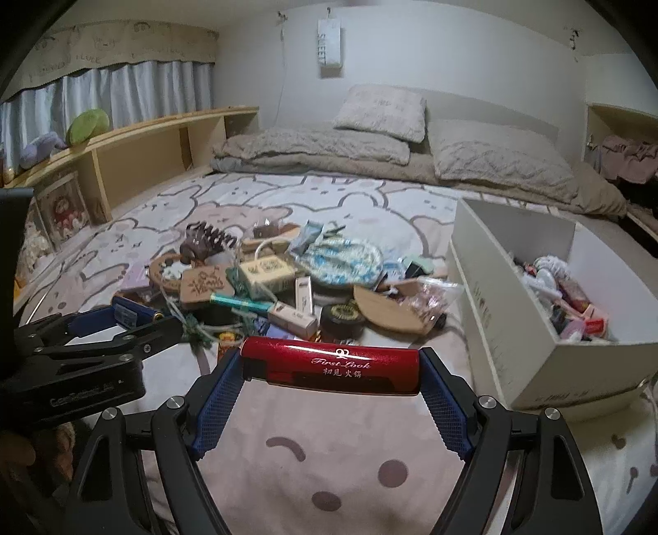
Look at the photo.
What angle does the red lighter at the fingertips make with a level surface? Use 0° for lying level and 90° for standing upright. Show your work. Ends: right x=421, y=374; left x=239, y=356
Axis, left to right (right, down, forward): (0.99, 0.09, -0.07)
Up: (-0.03, -0.84, -0.54)
Result: 4°
